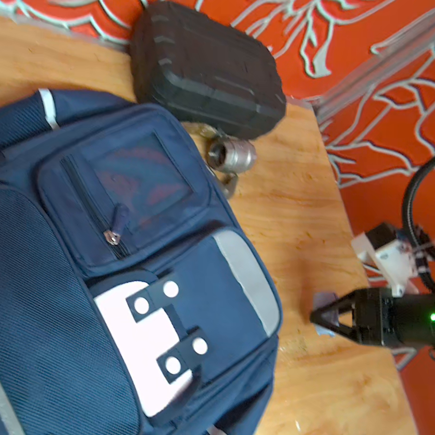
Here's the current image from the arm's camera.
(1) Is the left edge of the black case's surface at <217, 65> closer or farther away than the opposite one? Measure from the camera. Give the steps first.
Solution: Normal (right, down, forward): x=0.68, y=-0.37, z=-0.63
Result: Closer.
